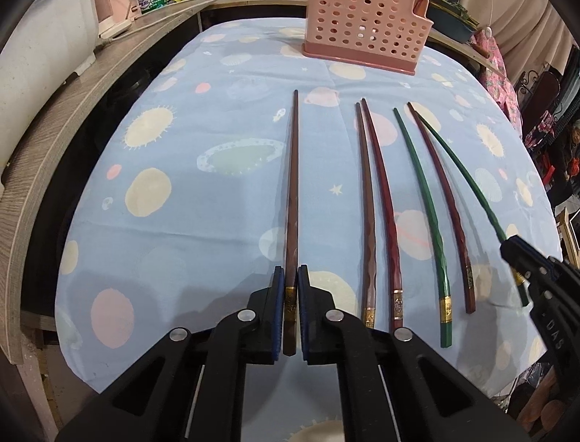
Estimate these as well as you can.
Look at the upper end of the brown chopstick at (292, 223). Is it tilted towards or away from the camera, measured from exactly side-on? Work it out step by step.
Ends: upper (295, 90); lower (288, 355)
Axis, lower to upper (right, down, forward): (0.03, -0.89, 0.45)
Result: away from the camera
